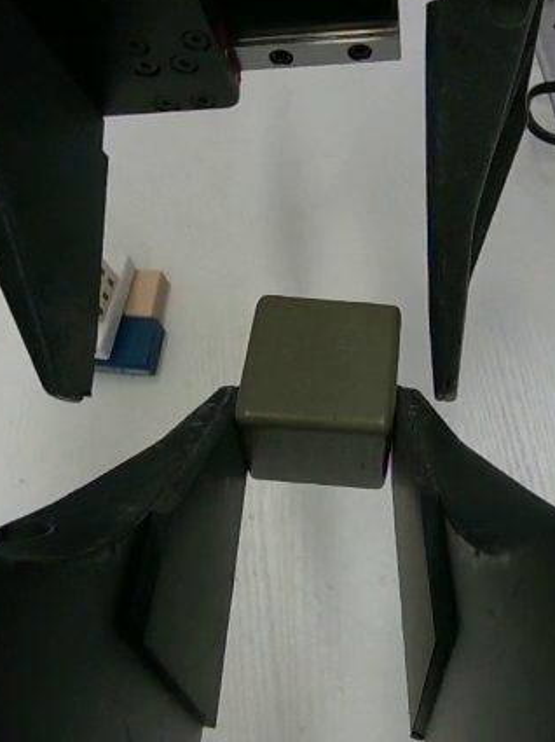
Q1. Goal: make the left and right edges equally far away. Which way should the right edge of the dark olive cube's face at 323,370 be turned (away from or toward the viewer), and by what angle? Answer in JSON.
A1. {"turn": "away", "degrees": 1}

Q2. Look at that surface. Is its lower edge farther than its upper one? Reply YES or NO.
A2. NO

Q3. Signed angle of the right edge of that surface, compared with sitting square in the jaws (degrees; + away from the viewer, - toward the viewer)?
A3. 0

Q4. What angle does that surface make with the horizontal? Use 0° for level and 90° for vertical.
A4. 6 degrees

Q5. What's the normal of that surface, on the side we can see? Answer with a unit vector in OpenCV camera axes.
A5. [-0.08, -0.45, -0.89]

